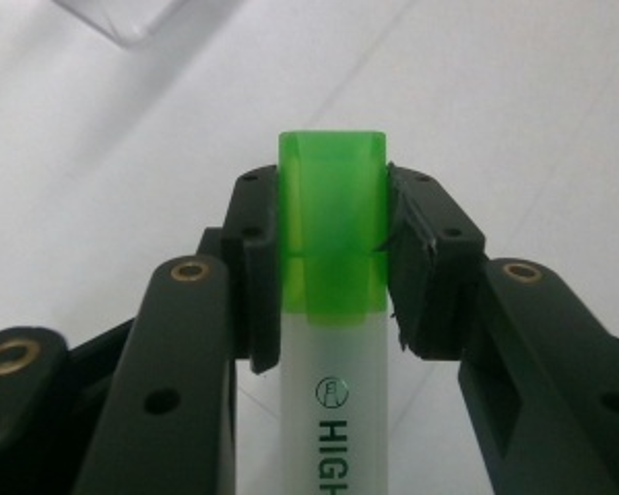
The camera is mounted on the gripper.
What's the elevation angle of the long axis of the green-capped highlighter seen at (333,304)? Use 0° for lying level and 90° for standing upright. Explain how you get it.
Ends: upper (330,131); lower (336,494)
Axis, lower to upper (right, down, forward): (-0.02, -1.00, 0.00)
Up: (0.01, -0.29, -0.96)
Result: 17 degrees
